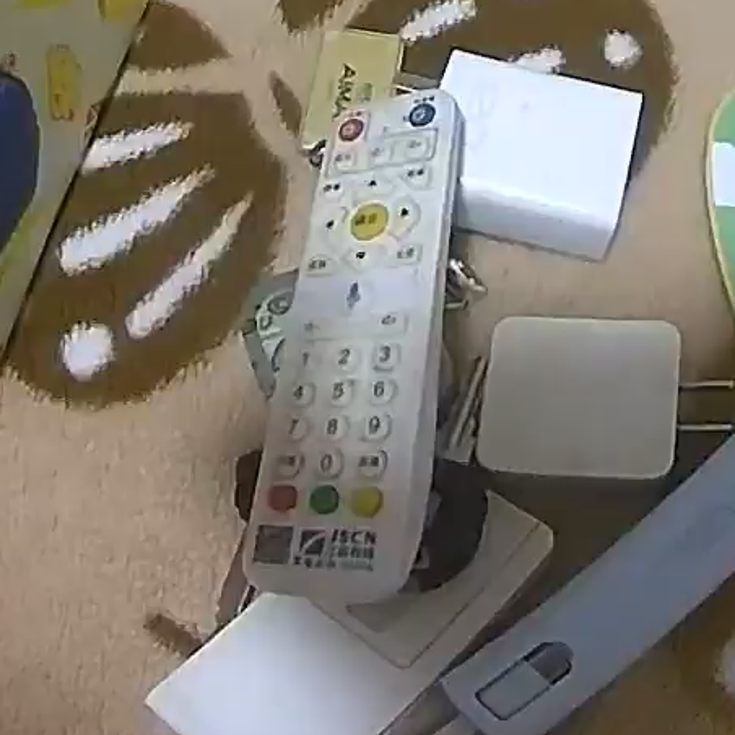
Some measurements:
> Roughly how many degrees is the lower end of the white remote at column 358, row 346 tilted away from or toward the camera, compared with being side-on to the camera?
Toward by 24 degrees.
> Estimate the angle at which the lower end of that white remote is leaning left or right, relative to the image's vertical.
Left by 8 degrees.
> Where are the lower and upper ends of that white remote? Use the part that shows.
column 320, row 602 and column 397, row 84
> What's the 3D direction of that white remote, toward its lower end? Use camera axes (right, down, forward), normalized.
(-0.13, 0.92, -0.37)
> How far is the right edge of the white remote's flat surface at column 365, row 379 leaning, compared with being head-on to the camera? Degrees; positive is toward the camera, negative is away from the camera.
32
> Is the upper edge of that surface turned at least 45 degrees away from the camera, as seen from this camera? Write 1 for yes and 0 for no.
0
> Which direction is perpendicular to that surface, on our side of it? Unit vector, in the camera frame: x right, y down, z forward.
(-0.49, -0.38, -0.78)
